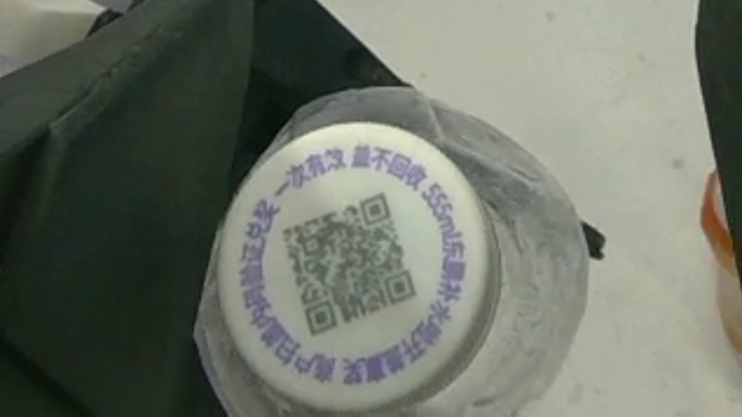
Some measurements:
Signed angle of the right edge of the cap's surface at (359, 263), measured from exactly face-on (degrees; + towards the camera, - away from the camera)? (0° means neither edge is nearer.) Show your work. Normal (right, down, forward): x=-0.16, y=-0.17, z=-0.97
Result: 10
